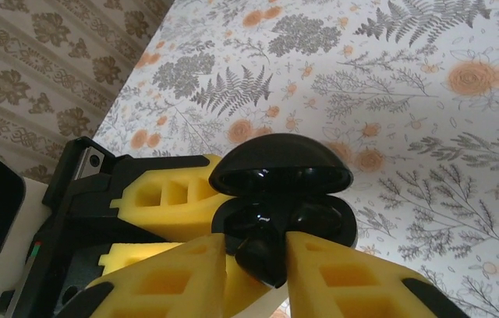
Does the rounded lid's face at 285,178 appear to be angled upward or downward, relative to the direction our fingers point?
Down
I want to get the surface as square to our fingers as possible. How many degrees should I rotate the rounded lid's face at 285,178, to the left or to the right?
Turn it 5° right
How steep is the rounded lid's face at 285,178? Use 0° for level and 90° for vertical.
77°
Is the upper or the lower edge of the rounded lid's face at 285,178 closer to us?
Upper
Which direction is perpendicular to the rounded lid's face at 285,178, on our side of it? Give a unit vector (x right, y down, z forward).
[-0.08, 0.79, -0.61]
